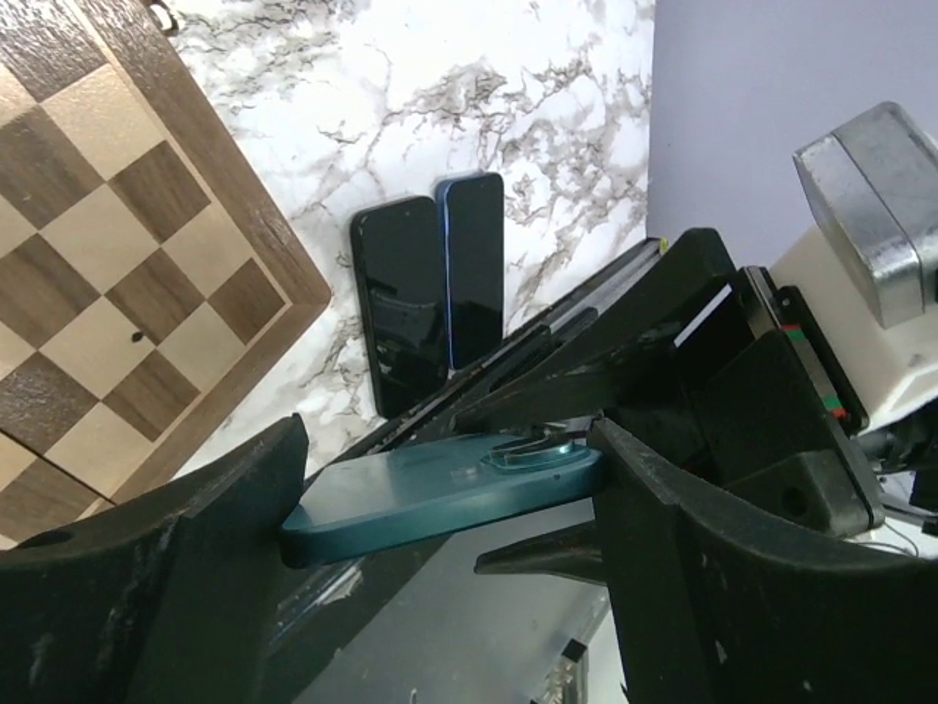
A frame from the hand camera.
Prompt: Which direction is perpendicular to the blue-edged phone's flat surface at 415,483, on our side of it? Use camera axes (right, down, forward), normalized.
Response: (-0.19, -0.98, 0.02)

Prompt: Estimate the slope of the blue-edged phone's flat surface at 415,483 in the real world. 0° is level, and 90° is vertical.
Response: 68°.

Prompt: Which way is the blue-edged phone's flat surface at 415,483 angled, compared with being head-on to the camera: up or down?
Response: Up.

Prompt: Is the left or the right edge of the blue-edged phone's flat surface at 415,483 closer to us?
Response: The right edge.

